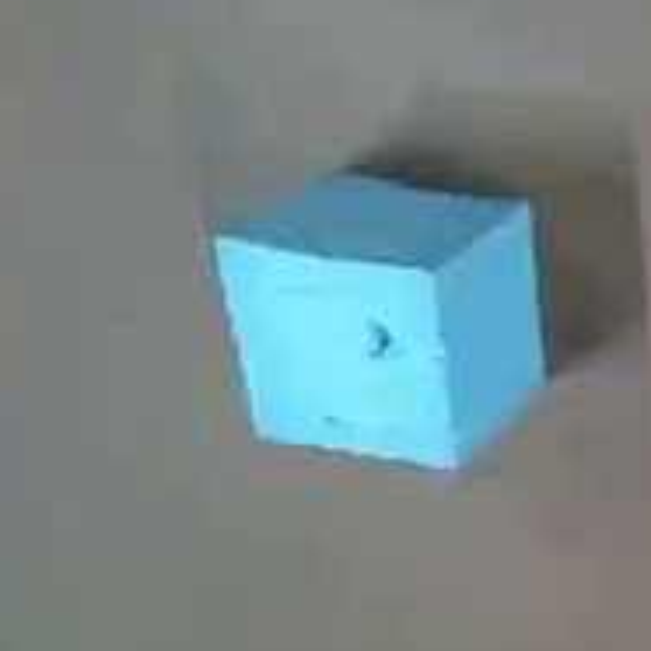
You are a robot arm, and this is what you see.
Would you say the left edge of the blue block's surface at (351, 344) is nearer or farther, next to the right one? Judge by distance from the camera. farther
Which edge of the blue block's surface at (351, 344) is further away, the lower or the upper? the lower edge
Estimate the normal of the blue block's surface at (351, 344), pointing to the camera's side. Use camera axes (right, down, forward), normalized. [-0.51, 0.41, -0.76]
